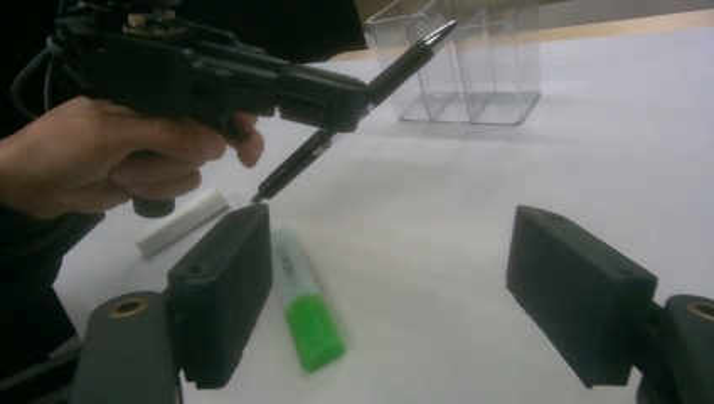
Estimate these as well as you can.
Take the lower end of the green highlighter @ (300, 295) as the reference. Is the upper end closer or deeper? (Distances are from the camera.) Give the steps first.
Ends: upper (277, 230); lower (325, 365)
Axis, lower to upper (right, down, forward): [-0.36, -0.47, 0.80]
Result: deeper
